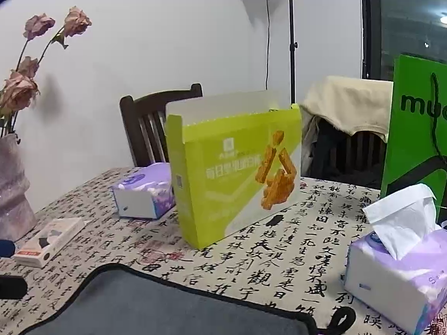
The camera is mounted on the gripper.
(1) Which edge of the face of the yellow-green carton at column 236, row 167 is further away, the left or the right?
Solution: The right edge
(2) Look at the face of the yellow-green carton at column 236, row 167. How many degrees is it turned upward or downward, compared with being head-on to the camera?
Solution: Downward by 16°
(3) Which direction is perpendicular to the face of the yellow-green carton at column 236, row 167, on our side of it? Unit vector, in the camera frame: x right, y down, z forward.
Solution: (0.60, 0.21, -0.77)
